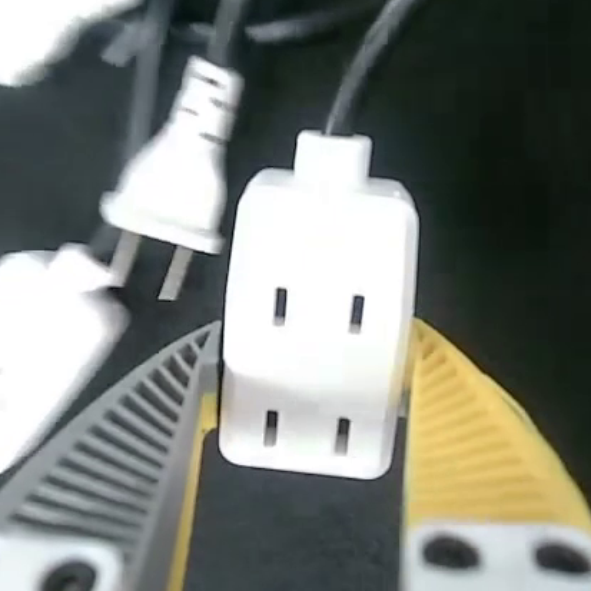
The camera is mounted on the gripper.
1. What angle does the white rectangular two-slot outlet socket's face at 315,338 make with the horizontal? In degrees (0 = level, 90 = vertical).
1°
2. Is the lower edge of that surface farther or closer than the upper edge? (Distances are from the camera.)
farther
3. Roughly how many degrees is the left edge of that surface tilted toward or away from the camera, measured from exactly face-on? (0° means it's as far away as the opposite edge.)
away by 6°
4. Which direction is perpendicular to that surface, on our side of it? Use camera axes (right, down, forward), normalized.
(-0.13, 0.23, -0.96)
